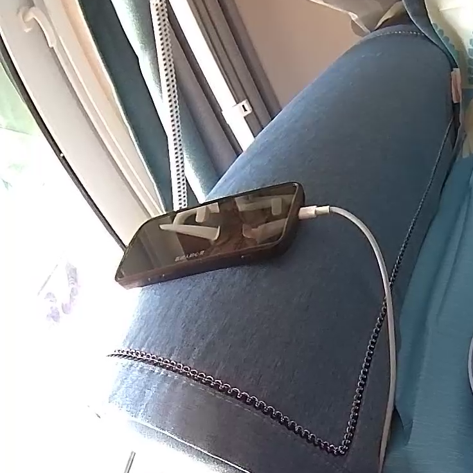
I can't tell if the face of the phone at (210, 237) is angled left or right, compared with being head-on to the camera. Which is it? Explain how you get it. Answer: Normal (right, down, forward): (-0.40, -0.73, -0.55)
Result: left
